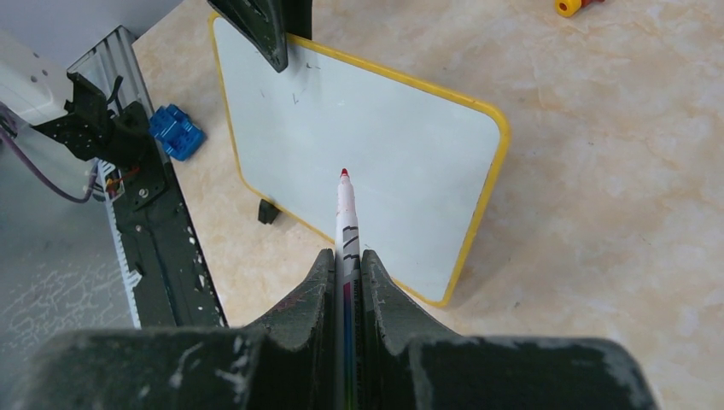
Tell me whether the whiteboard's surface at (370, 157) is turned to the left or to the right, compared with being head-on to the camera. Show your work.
Normal (right, down, forward): [-0.61, 0.51, -0.61]
Result: to the left
